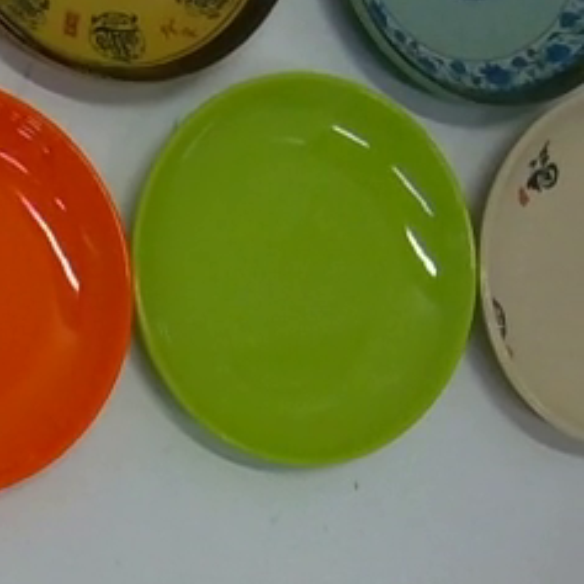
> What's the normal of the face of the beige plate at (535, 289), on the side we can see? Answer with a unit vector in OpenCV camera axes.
x=0.64, y=-0.21, z=-0.74
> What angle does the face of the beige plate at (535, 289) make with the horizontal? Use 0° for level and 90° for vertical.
3°
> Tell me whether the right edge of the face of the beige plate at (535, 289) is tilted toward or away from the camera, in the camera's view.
away from the camera
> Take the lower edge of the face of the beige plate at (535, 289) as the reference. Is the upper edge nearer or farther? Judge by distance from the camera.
farther
